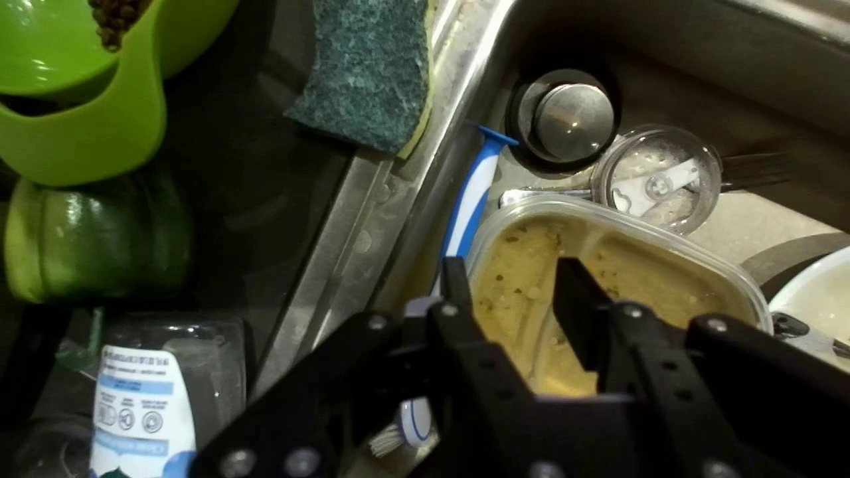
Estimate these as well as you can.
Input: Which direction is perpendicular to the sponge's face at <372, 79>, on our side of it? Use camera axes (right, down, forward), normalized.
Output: x=-0.25, y=0.02, z=-0.97
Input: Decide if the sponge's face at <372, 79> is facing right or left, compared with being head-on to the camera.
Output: Left.
